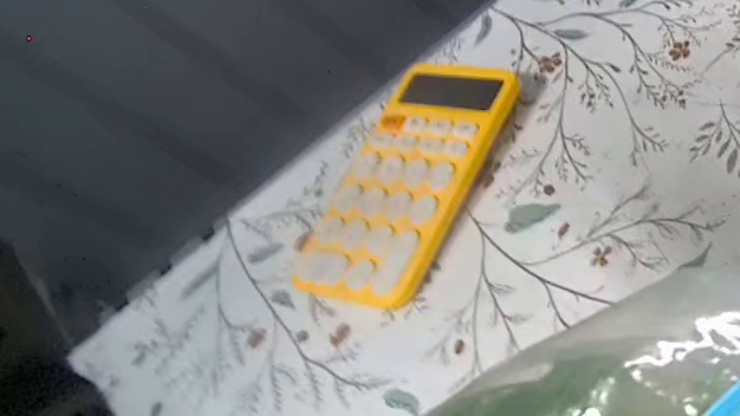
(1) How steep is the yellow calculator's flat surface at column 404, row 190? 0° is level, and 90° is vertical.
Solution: 4°
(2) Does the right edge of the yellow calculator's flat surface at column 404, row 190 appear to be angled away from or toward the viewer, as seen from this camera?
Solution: toward the viewer
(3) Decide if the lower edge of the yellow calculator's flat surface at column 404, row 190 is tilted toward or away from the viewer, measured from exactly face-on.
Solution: toward the viewer
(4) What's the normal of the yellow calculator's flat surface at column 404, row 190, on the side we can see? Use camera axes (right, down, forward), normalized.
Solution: (-0.71, -0.45, -0.54)
